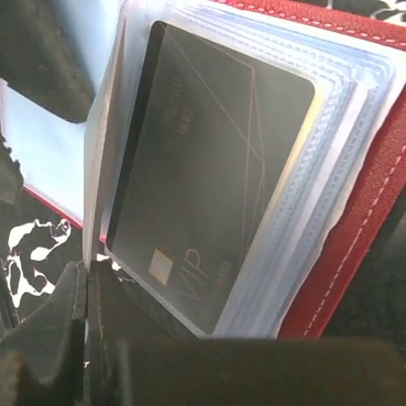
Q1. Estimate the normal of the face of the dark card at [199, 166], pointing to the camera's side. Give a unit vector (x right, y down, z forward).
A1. x=-0.56, y=0.23, z=-0.80

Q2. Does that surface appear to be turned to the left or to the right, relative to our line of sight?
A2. Left.

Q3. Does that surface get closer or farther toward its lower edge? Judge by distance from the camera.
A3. Farther.

